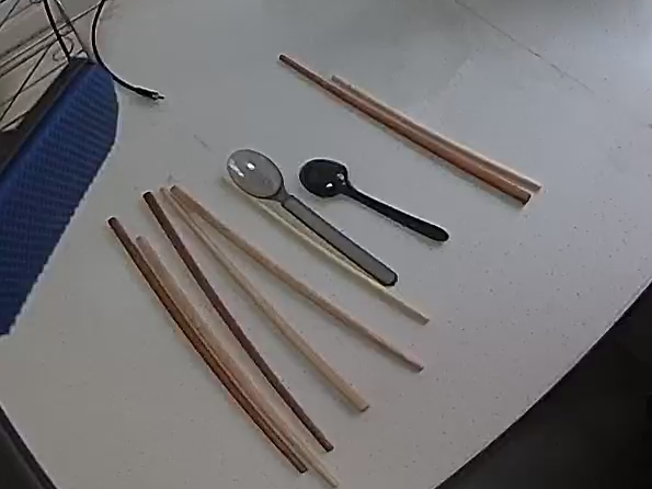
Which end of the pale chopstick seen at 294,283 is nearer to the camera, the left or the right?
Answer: right
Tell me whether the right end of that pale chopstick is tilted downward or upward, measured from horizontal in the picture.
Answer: down
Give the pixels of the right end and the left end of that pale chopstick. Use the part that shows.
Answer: 423,367 and 173,188
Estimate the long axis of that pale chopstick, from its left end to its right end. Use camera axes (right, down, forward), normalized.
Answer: [0.75, 0.52, -0.40]
